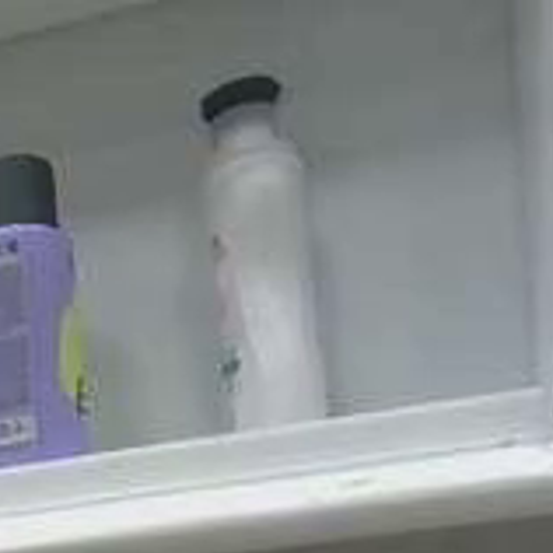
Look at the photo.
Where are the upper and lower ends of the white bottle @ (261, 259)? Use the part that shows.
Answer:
(242, 79) and (279, 426)
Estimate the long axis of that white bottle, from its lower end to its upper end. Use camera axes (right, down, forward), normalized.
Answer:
(-0.15, -0.93, 0.33)
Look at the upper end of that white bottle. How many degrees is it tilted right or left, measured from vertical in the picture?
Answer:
6° left
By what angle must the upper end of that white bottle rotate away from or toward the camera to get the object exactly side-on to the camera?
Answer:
Turn it 20° toward the camera
